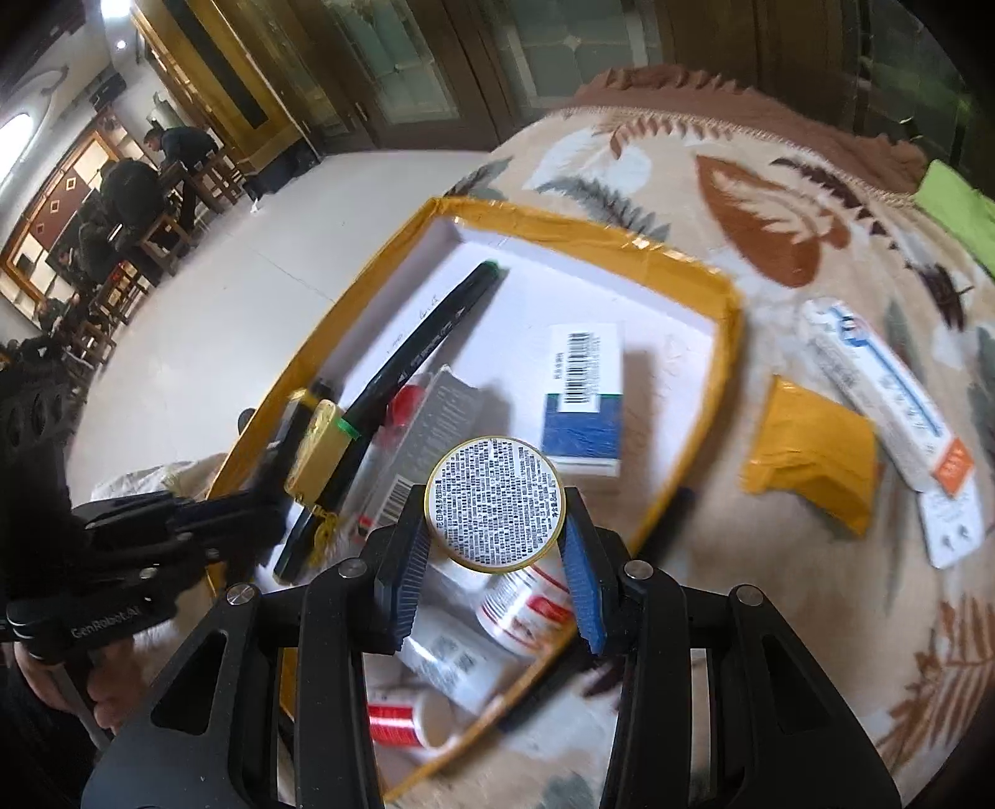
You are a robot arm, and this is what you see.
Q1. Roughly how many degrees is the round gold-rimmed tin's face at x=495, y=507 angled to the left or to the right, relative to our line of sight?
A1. right by 2°

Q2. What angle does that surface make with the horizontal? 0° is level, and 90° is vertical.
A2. 20°

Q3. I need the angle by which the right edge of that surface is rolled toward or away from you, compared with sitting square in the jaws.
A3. away by 2°

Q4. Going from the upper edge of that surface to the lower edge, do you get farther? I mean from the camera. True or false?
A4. false

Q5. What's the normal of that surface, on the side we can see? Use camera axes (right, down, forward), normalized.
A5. [0.05, -0.45, -0.89]

